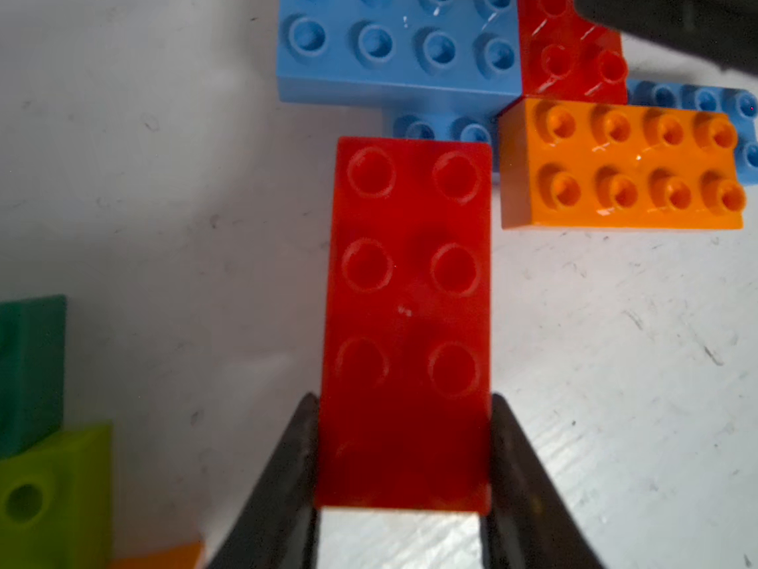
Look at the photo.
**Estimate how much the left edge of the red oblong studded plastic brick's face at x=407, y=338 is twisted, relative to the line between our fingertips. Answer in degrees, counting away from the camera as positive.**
-2

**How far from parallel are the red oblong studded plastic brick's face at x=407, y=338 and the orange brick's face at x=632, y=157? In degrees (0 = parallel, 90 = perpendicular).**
10°

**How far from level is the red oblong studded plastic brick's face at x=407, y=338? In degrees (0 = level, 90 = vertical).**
9°

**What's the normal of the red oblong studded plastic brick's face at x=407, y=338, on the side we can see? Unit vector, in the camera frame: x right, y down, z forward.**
(-0.01, 0.07, -1.00)

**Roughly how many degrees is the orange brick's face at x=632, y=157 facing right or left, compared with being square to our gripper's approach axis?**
15° right

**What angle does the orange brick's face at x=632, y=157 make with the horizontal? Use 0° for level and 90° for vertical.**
3°

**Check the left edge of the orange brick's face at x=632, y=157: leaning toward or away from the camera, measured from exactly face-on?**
Toward

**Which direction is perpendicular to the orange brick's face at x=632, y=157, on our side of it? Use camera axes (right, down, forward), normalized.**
(0.17, 0.08, -0.98)

